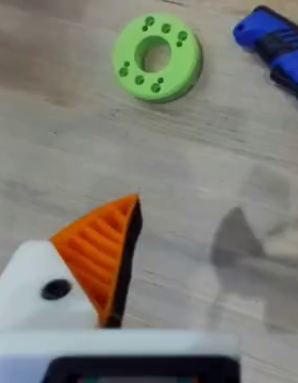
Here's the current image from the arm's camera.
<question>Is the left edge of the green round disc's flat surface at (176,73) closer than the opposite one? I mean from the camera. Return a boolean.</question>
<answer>false</answer>
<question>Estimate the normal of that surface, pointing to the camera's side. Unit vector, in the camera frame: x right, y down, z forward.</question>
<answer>(-0.36, -0.06, -0.93)</answer>
